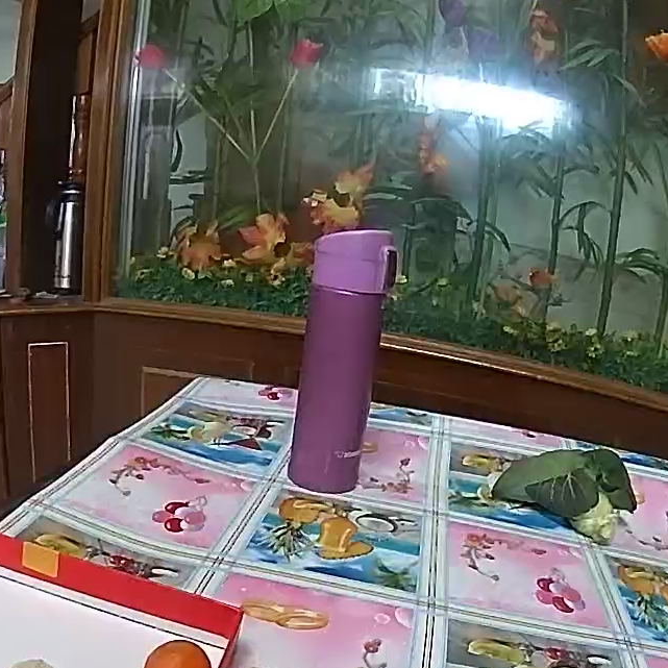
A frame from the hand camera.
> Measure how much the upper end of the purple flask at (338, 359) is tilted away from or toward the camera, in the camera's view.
toward the camera by 13 degrees
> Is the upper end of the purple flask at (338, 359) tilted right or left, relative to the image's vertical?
right
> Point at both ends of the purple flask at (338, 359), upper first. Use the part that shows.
(358, 226) and (316, 491)
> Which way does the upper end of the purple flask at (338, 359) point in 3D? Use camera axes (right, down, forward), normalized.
(0.15, -0.97, -0.18)
